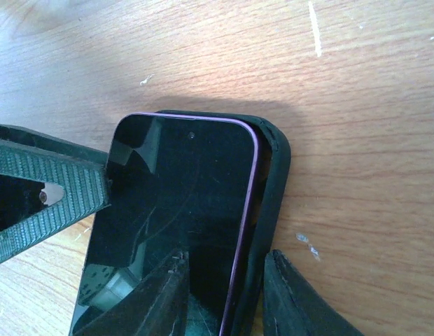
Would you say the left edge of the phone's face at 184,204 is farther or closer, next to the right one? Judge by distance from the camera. Farther.
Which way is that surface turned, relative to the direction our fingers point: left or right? Left.
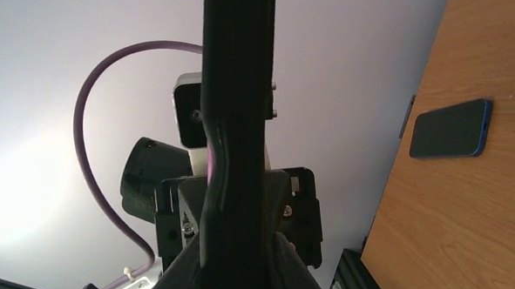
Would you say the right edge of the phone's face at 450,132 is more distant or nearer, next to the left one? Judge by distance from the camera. Nearer.
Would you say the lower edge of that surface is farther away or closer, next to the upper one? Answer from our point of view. Closer.
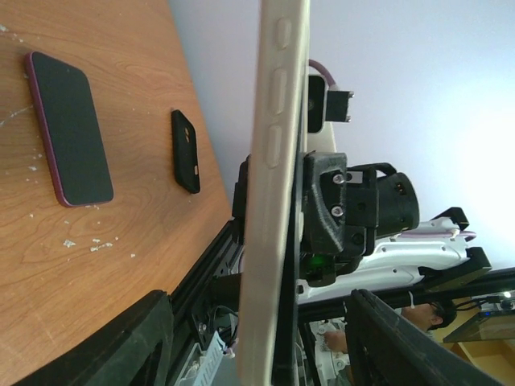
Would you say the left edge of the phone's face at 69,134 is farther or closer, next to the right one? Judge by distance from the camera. Closer.
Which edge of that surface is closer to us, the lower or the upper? Lower.
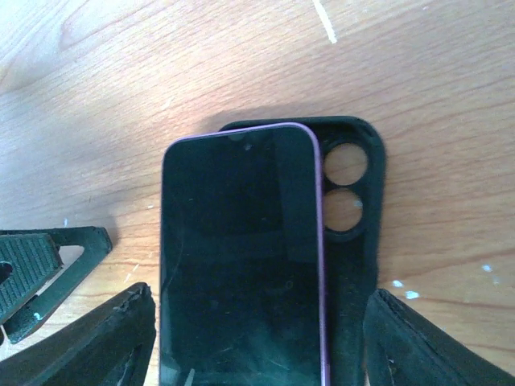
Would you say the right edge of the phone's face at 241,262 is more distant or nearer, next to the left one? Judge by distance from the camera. Nearer.
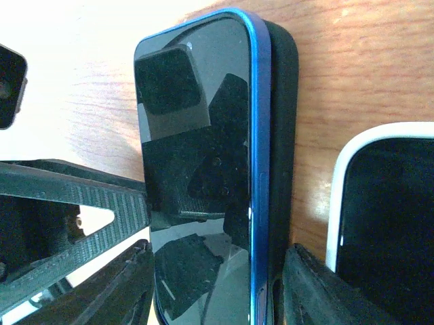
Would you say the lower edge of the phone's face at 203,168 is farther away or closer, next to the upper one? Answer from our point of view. Farther away.
